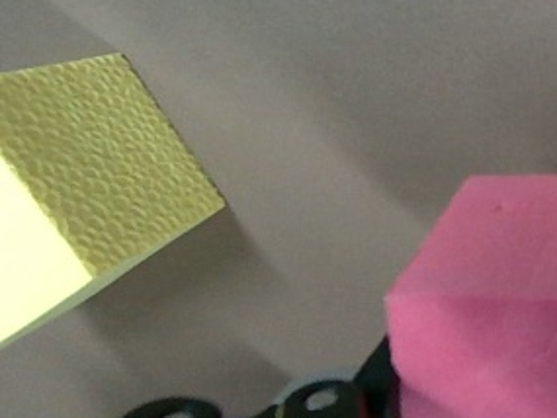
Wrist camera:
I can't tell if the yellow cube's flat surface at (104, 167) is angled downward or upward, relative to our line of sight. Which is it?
Upward.
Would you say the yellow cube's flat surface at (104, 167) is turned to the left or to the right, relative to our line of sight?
To the right.
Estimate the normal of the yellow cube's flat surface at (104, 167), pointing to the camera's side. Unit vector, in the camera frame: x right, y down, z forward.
x=0.70, y=-0.44, z=-0.56
